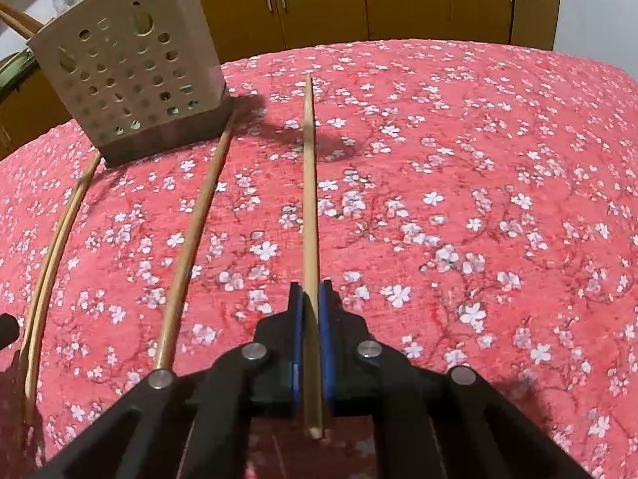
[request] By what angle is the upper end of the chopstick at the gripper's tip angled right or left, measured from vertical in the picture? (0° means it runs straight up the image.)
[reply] Left by 1°
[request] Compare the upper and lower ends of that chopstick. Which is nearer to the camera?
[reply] Lower
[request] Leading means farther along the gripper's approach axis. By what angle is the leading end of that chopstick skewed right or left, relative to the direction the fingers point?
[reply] Left by 1°
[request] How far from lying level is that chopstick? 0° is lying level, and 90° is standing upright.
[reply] 2°
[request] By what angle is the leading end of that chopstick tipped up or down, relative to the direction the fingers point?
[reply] Up by 35°
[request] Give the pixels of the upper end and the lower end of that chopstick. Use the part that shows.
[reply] column 308, row 75 and column 313, row 439
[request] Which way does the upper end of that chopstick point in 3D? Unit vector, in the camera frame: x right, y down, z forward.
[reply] [-0.03, -0.81, 0.59]
